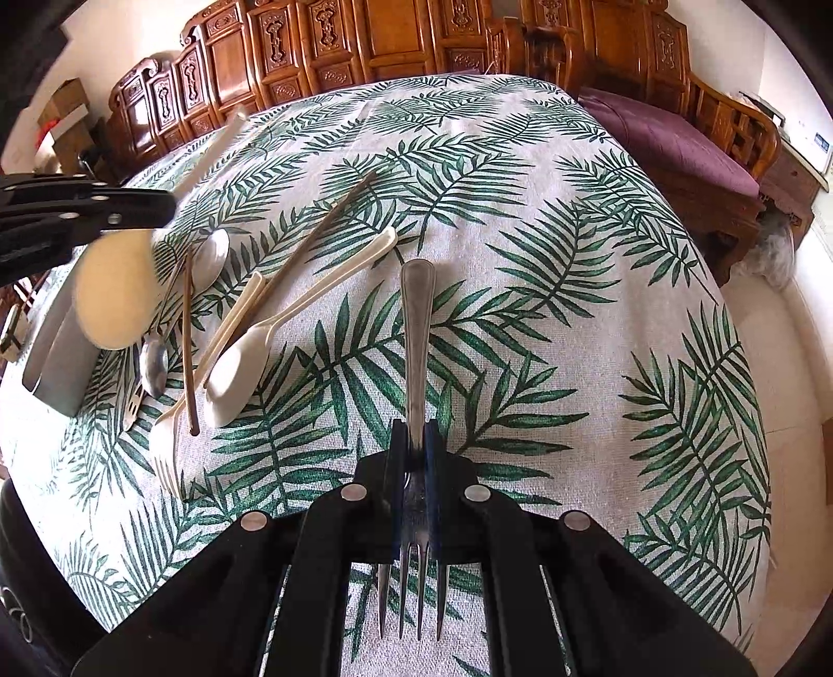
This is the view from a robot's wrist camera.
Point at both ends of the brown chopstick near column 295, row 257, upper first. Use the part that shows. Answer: column 375, row 171 and column 224, row 352
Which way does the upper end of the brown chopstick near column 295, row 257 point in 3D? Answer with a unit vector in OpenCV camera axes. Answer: [0.41, -0.80, 0.44]
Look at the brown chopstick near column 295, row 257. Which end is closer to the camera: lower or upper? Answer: The lower end
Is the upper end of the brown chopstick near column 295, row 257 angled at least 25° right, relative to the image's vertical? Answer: Yes
